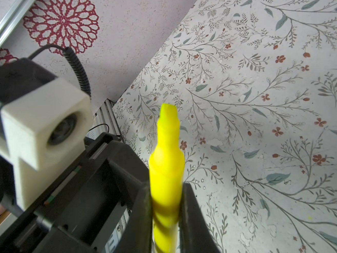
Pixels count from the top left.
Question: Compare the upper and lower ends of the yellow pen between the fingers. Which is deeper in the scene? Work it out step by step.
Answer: Ends: lower (165, 252); upper (168, 103)
Axis, upper to lower (right, down, forward): (-0.02, 0.84, 0.54)
Result: lower

